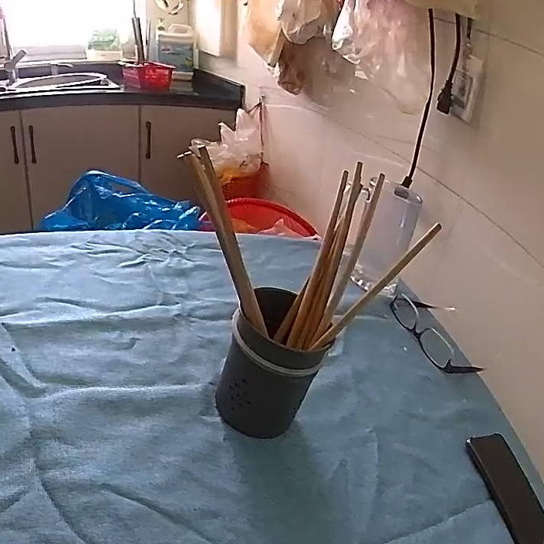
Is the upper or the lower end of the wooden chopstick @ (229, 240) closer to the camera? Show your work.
Ends: upper (193, 145); lower (257, 339)
Axis, lower to upper (right, down, forward): x=-0.21, y=-0.88, z=-0.42
Result: The upper end
